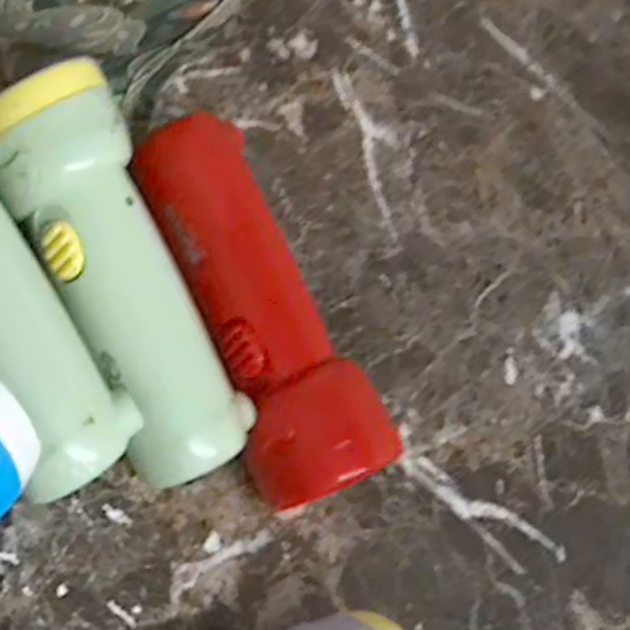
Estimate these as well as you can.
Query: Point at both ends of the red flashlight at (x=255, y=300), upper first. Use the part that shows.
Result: (x=170, y=123) and (x=345, y=486)
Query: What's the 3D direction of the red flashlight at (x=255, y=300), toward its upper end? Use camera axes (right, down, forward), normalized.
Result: x=-0.44, y=-0.89, z=0.12
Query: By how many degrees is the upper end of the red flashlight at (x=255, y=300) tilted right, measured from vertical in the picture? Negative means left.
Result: -26
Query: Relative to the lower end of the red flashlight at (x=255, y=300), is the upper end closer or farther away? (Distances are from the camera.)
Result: Farther away.
